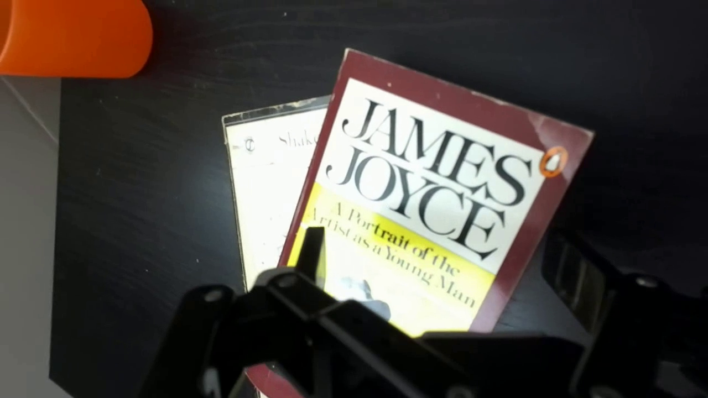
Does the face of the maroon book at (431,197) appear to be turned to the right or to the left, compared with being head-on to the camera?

left

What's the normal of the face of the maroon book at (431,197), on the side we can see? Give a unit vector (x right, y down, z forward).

x=-0.50, y=0.13, z=-0.86

